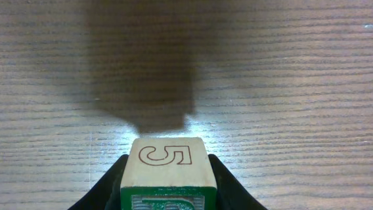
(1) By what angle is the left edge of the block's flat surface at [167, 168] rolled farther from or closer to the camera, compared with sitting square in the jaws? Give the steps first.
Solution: Normal (right, down, forward): x=0.06, y=-0.91, z=-0.41
Line between the fingertips: x=0.99, y=0.01, z=0.10
Result: 1 degree closer
